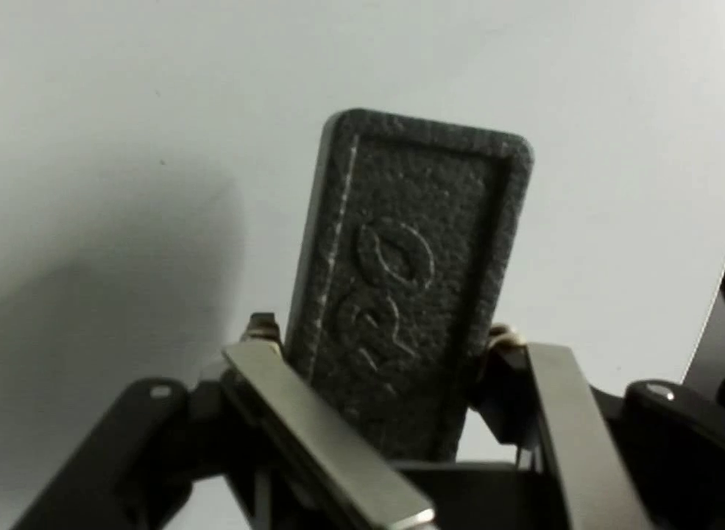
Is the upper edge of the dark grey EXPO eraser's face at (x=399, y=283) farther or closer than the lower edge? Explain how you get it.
Normal (right, down, forward): [0.19, 0.16, -0.97]
Result: Closer.

